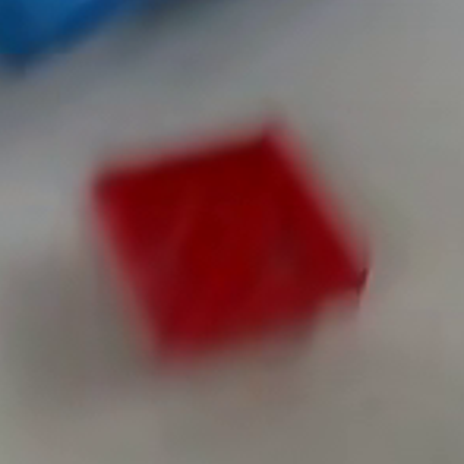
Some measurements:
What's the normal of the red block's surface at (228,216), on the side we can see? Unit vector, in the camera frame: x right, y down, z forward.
[-0.10, -0.70, -0.70]
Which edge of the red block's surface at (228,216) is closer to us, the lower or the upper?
Lower.
